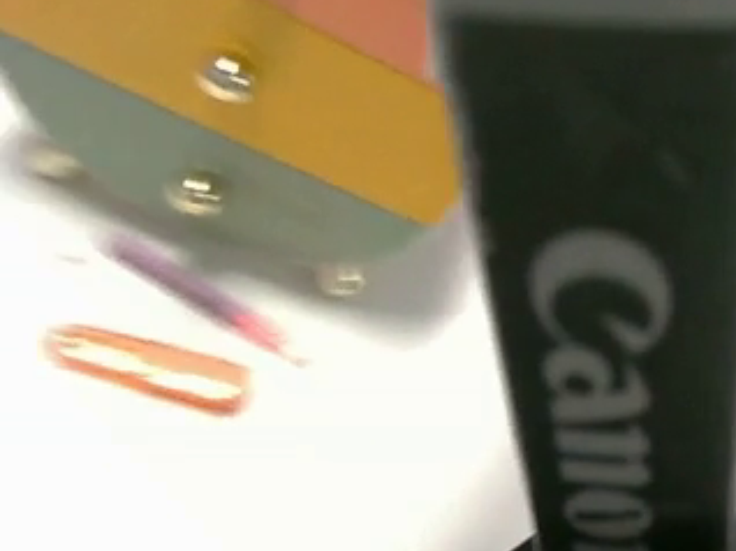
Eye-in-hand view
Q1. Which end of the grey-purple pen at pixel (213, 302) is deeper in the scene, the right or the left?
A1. Left.

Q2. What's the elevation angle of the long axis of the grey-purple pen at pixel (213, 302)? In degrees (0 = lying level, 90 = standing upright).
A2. 0 deg.

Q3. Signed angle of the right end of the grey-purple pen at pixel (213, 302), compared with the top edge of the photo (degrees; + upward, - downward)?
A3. -32

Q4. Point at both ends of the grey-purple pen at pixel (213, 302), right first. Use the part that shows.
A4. (305, 360) and (111, 238)

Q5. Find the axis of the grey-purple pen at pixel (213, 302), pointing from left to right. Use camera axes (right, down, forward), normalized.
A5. x=0.81, y=0.56, z=-0.17

